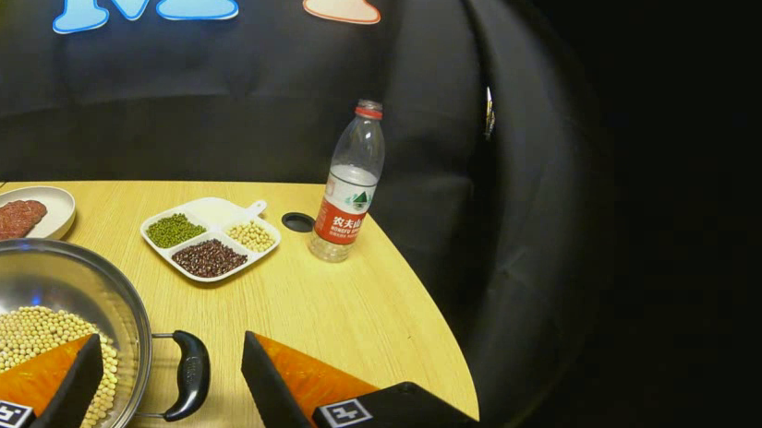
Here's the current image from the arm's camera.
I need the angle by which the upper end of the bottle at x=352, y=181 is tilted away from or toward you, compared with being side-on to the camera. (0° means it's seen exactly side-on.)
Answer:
13 degrees toward
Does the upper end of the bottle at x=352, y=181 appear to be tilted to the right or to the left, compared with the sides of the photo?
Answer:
right
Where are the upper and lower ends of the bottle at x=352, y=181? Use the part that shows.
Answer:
x=367, y=100 and x=325, y=260
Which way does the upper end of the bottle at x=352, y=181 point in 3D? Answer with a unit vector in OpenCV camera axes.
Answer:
[0.32, -0.91, -0.28]
